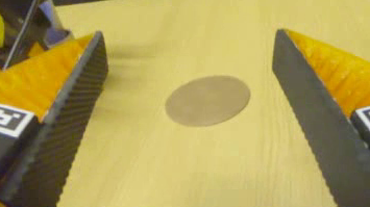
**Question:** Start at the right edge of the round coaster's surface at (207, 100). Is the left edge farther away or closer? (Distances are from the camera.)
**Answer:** Farther away.

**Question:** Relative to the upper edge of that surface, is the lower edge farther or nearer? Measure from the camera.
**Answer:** Nearer.

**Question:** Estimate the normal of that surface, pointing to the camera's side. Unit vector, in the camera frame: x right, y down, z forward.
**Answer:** [-0.34, -0.66, -0.67]

